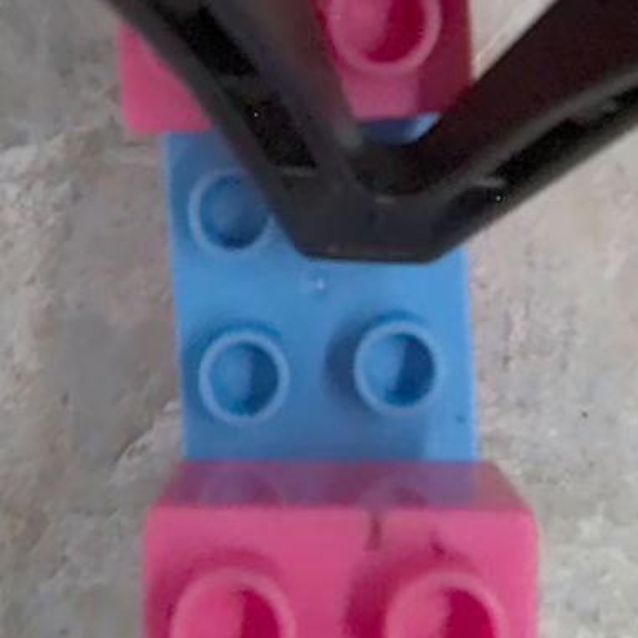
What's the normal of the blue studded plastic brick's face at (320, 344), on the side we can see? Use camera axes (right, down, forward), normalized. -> x=-0.06, y=0.03, z=-1.00
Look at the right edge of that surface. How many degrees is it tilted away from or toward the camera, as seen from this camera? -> 3 degrees toward the camera
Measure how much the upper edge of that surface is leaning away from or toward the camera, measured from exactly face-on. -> 3 degrees toward the camera
